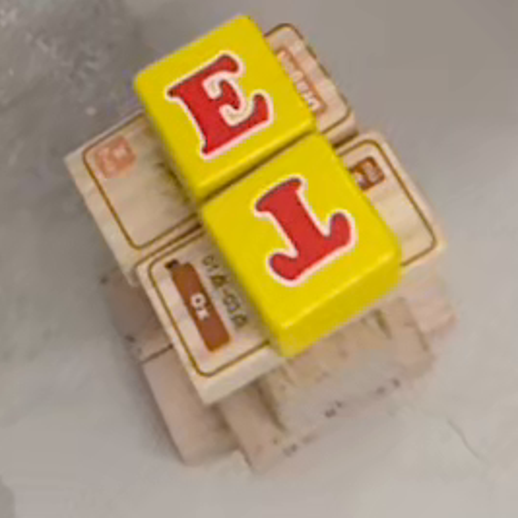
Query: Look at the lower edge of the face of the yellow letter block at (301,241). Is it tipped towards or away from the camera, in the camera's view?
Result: Towards
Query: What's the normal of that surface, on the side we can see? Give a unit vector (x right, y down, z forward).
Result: (-0.08, -0.30, -0.95)
